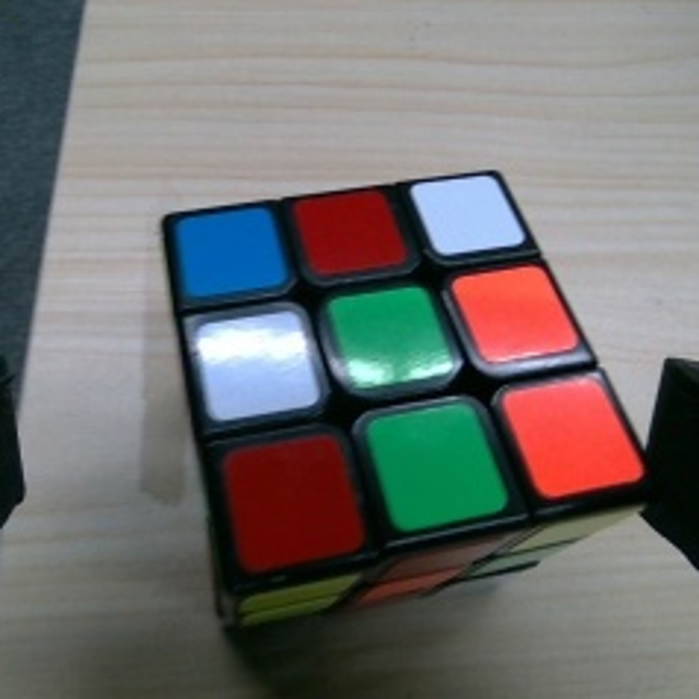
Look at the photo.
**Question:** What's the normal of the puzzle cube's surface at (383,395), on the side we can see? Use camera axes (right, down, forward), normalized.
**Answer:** (0.13, -0.48, -0.87)

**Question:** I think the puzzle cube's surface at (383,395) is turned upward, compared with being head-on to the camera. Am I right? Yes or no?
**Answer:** yes

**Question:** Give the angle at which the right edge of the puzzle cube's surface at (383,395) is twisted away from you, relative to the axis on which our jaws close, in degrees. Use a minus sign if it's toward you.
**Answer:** 2

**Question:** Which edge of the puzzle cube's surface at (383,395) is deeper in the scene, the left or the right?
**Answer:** the right edge

